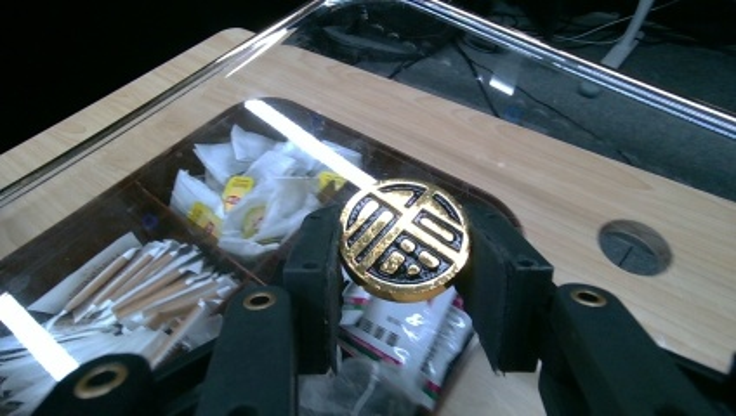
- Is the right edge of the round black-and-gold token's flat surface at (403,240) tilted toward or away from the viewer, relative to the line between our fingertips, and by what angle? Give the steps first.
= Normal (right, down, forward): (-0.08, -0.47, -0.88)
Line between the fingertips: (1.00, 0.01, 0.01)
Result: Toward by 5 deg.
